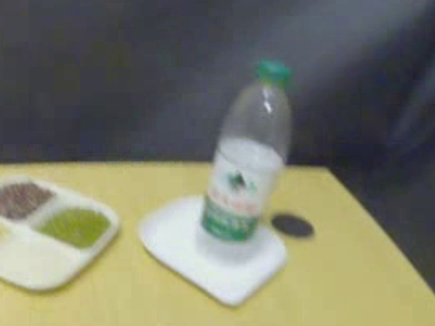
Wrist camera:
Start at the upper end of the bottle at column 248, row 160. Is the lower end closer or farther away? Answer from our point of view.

Farther away

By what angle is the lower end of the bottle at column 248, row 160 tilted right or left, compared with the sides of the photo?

Left by 16 degrees

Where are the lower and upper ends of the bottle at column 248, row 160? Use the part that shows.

column 218, row 258 and column 273, row 61

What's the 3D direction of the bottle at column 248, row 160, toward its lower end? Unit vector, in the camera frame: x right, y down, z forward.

[-0.23, 0.94, 0.23]

